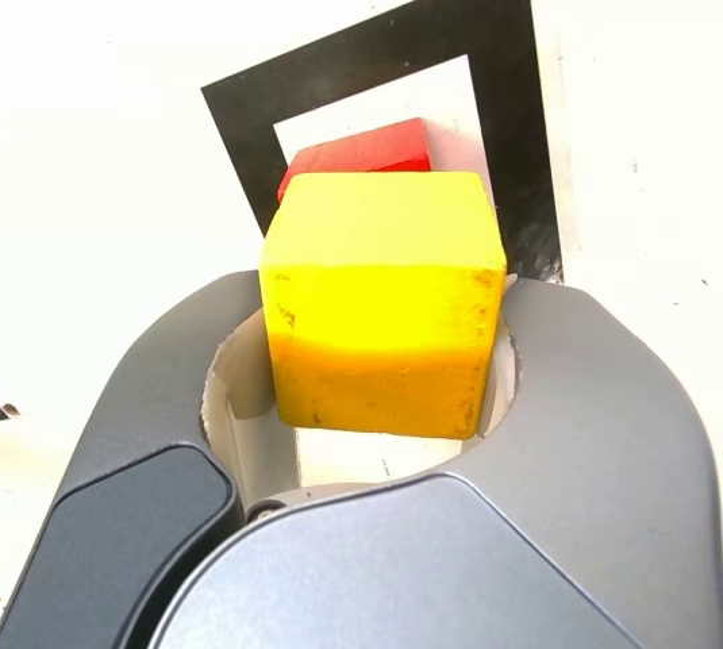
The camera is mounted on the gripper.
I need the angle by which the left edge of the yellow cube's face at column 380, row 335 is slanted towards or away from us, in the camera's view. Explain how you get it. Normal (right, down, forward): x=-0.07, y=0.48, z=-0.87
Result: away by 3 degrees
